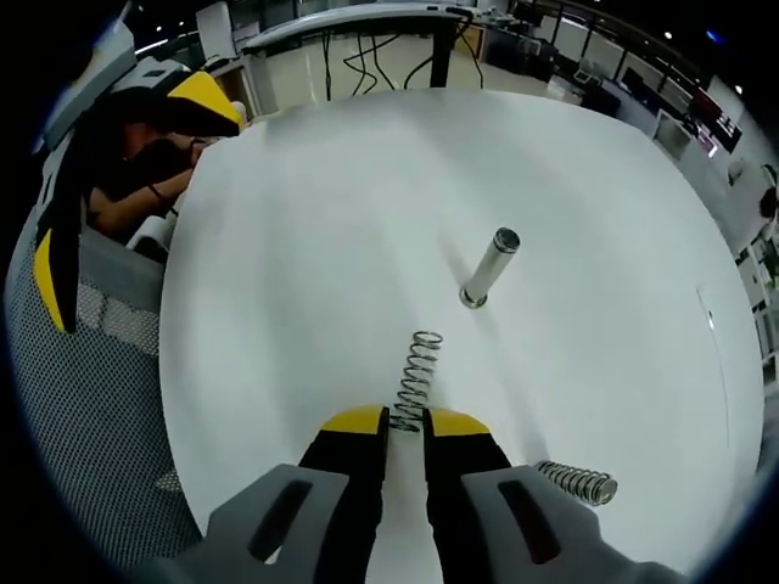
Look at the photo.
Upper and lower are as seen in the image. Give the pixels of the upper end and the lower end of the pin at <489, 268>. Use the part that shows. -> <512, 230> and <465, 305>
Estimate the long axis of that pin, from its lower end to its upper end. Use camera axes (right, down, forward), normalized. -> (-0.01, -0.43, -0.90)
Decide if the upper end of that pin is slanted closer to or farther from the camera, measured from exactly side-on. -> closer
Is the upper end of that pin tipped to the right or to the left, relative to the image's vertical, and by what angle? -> 32 degrees right
